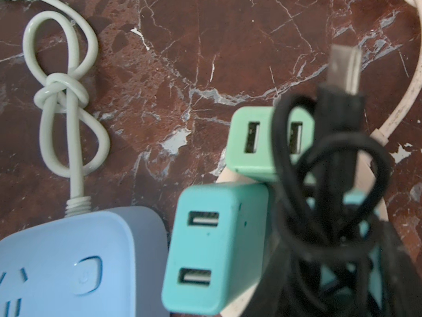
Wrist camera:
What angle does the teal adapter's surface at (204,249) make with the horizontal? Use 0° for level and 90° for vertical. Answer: 1°
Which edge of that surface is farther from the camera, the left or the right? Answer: Left
